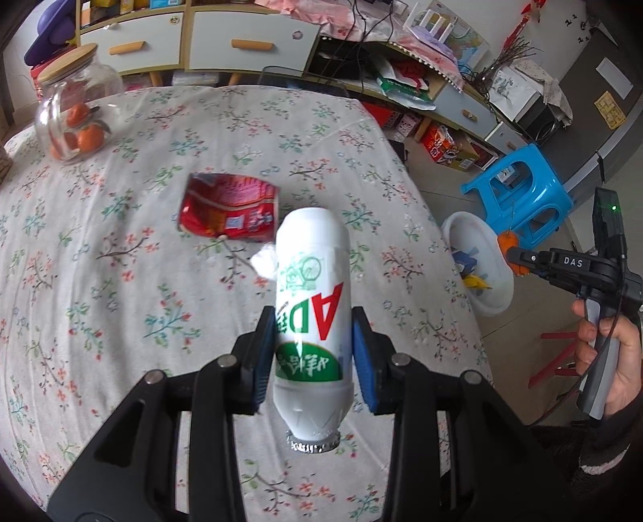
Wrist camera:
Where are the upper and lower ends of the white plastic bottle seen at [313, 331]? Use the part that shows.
[312, 207] and [315, 452]
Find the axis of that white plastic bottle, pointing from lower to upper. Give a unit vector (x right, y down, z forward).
[-0.02, -0.96, 0.27]
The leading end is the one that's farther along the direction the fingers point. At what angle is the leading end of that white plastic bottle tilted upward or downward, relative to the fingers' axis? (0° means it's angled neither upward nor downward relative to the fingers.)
57 deg up.
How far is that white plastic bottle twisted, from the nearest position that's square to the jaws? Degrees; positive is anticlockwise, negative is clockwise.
1
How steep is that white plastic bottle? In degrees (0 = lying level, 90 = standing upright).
9 deg.
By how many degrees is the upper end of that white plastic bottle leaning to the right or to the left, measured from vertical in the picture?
1 deg left.
